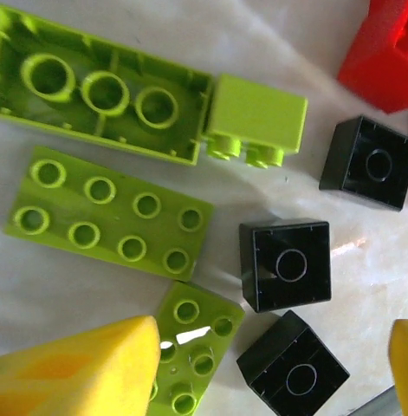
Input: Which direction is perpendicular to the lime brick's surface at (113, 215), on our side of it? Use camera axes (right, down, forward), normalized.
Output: (0.14, 0.07, -0.99)
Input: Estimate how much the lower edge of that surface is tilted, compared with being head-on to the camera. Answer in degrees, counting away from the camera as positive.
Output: 5
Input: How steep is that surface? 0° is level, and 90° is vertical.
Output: 1 degree.
